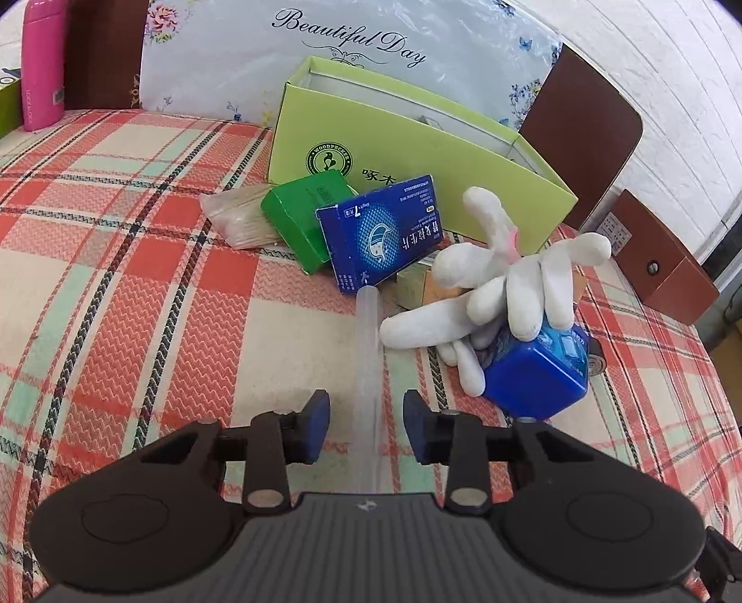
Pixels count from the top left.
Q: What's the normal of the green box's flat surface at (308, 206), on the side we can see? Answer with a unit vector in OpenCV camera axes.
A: (0.53, -0.38, -0.75)
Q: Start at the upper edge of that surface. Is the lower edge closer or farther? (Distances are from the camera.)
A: closer
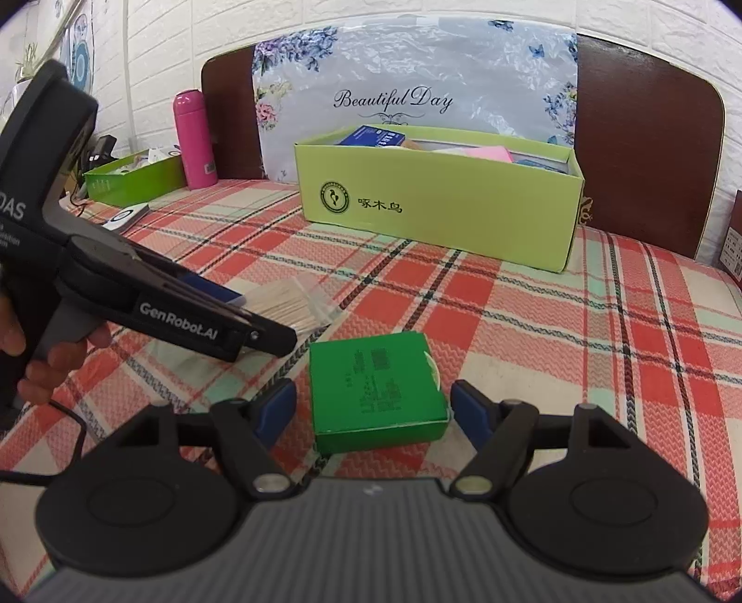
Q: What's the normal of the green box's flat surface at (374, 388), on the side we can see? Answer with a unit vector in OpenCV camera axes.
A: (-0.02, -0.77, -0.64)
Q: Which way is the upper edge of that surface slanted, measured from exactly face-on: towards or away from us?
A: away
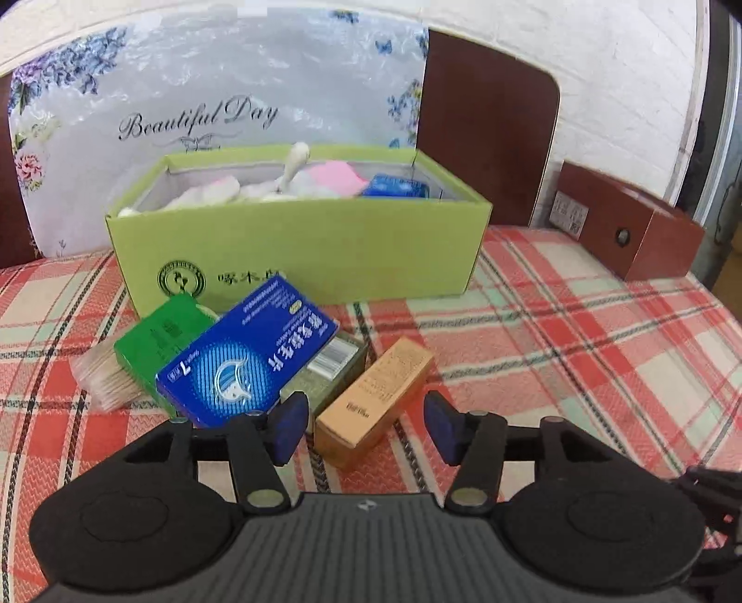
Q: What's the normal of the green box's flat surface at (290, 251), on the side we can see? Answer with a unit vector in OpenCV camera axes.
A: (0.25, 0.64, -0.73)
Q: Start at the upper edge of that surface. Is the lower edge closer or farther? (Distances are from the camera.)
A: farther
